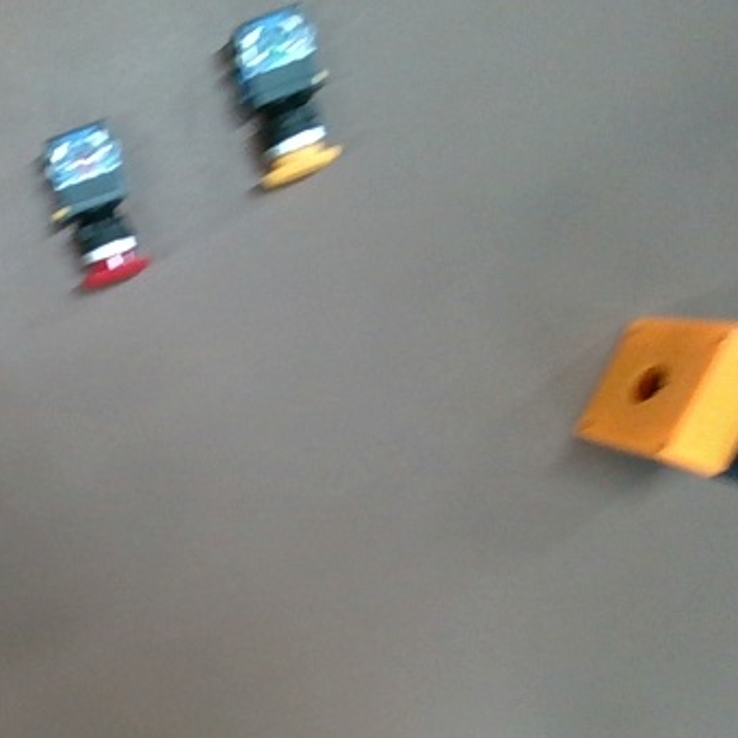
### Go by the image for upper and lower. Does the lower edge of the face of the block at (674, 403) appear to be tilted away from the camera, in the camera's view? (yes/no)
No

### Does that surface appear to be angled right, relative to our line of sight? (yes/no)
No

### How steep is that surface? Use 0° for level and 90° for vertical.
90 degrees

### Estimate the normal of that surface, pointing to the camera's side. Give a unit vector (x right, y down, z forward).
[-0.85, -0.36, -0.38]

